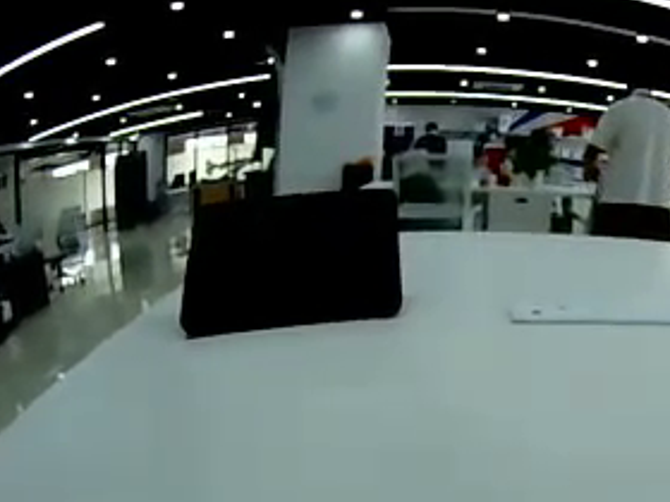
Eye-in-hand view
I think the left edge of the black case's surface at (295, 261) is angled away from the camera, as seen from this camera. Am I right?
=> yes
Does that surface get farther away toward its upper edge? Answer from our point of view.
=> yes
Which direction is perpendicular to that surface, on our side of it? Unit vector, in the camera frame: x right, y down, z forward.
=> (-0.10, -0.45, -0.88)
